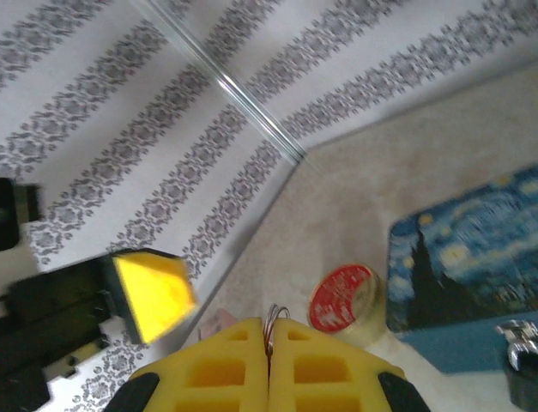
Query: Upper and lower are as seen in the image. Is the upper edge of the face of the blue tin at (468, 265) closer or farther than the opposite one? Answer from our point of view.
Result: farther
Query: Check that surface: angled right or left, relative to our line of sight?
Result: left
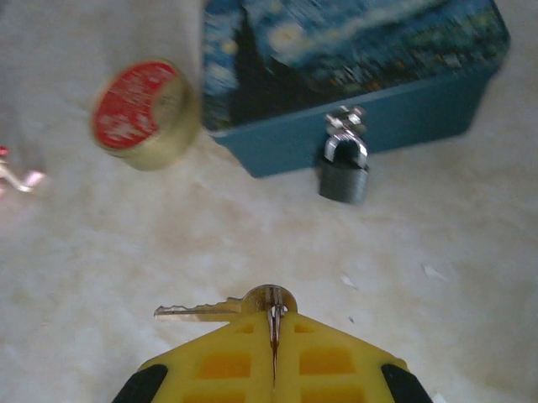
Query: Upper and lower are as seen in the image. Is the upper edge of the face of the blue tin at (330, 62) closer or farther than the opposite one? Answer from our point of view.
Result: farther
